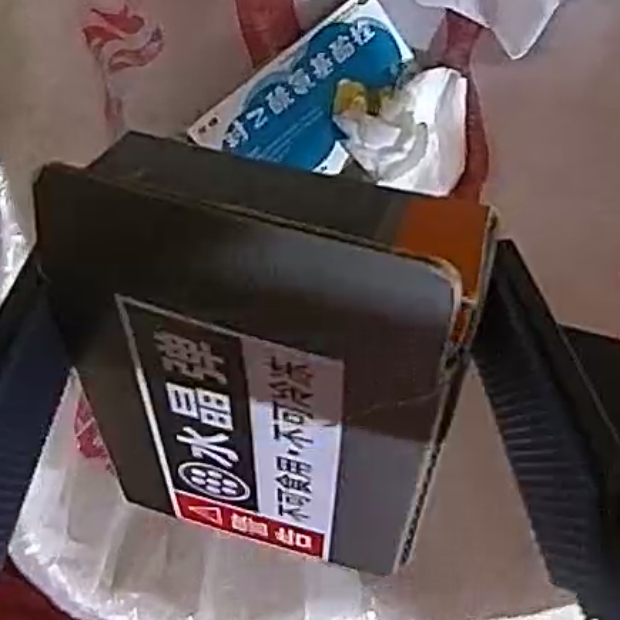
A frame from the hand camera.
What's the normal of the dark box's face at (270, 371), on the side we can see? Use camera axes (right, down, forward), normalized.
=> (-0.24, 0.71, -0.66)
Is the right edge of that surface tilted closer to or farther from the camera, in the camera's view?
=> Closer to the camera.
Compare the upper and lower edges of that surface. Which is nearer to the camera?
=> The upper edge.
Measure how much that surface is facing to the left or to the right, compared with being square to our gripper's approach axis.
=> 17° to the left.
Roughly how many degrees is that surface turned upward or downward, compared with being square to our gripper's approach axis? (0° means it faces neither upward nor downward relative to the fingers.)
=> 14° downward.
